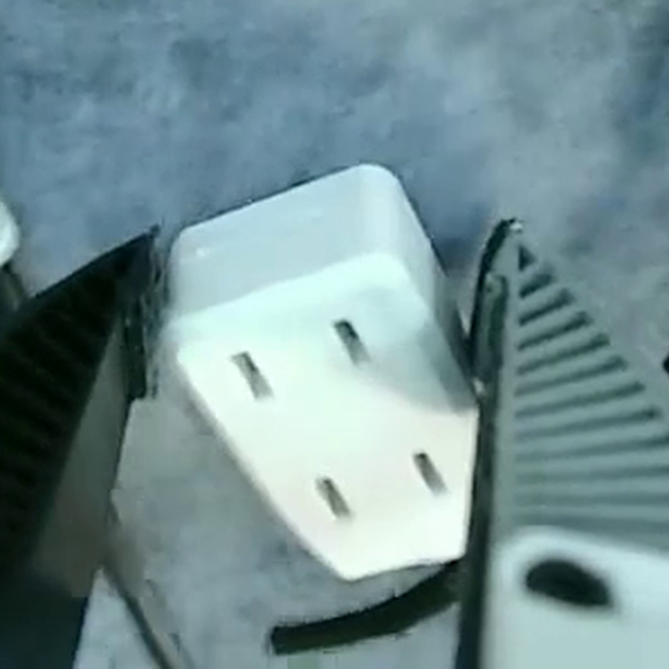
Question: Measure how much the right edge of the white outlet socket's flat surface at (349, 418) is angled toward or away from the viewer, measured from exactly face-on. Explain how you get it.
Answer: Normal (right, down, forward): [0.06, 0.71, -0.71]
Result: away by 6°

